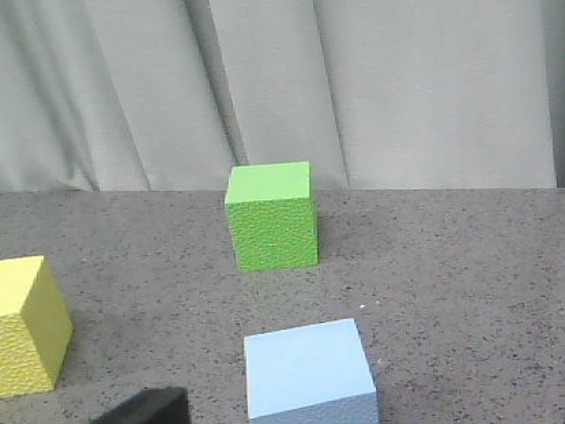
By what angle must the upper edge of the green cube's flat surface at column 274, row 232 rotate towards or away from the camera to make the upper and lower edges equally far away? Turn it away from the camera by 32 degrees.
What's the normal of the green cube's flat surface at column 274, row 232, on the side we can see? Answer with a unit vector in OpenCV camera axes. x=0.00, y=0.51, z=-0.86
